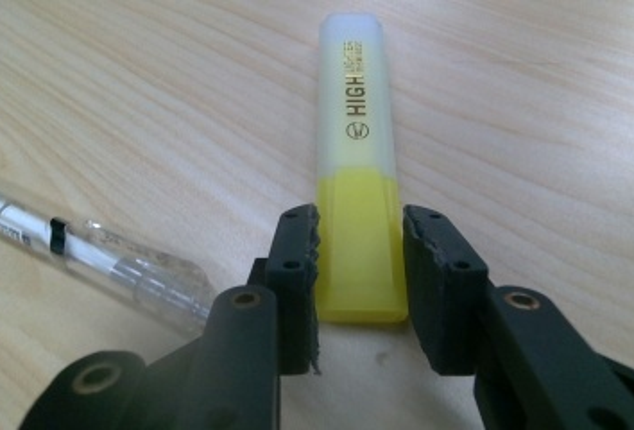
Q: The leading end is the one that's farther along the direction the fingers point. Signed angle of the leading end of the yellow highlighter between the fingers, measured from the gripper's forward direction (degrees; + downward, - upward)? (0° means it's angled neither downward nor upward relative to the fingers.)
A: -45
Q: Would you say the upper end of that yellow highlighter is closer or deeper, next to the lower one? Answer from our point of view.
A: deeper
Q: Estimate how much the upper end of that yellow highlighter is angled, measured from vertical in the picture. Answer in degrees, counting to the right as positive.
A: -2
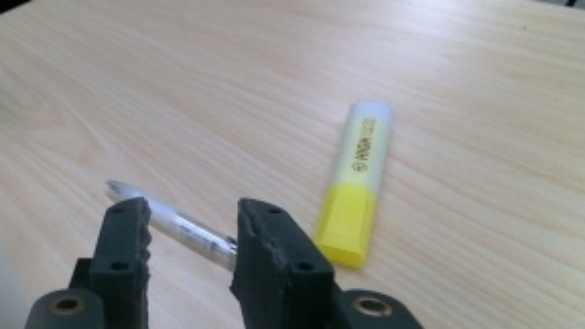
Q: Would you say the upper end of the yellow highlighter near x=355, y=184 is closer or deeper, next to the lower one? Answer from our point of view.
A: deeper
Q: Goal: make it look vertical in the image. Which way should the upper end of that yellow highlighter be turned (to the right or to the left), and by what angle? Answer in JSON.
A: {"turn": "left", "degrees": 13}
